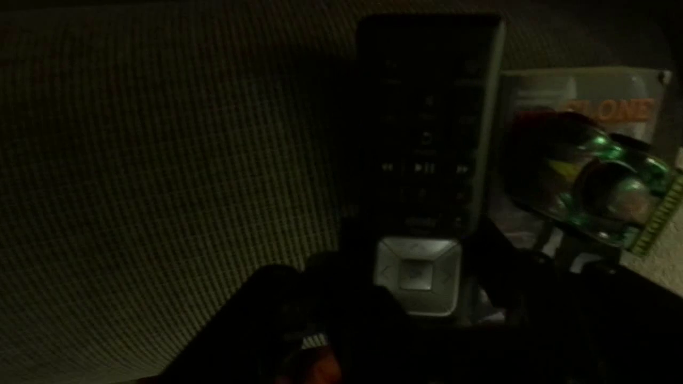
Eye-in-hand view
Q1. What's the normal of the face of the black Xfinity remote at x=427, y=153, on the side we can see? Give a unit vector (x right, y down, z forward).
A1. x=-0.12, y=0.22, z=-0.97

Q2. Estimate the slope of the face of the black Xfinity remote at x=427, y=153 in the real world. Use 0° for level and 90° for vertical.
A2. 15°

